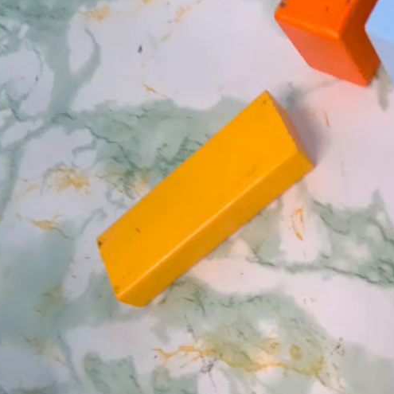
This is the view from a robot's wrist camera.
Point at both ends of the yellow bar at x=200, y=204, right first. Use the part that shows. x=291, y=123 and x=107, y=286
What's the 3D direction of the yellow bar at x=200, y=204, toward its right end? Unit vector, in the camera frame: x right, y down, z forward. x=0.73, y=-0.62, z=-0.27
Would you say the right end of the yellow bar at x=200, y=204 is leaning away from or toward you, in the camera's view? toward
